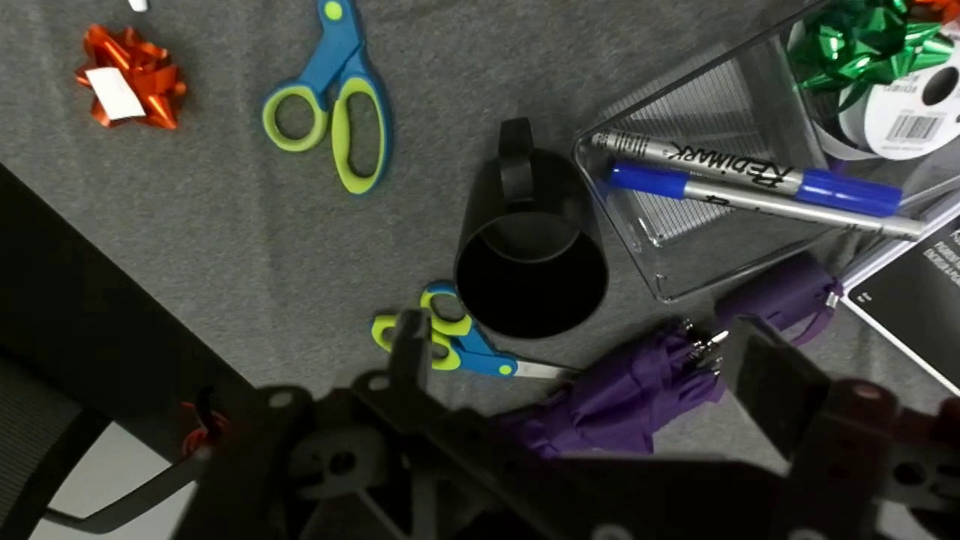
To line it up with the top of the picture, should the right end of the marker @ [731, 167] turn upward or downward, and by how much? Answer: Turn it up by 14 deg.
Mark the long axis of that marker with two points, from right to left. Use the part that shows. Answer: [897, 207] and [592, 133]
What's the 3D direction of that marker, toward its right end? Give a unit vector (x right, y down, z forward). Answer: x=0.88, y=0.32, z=-0.36
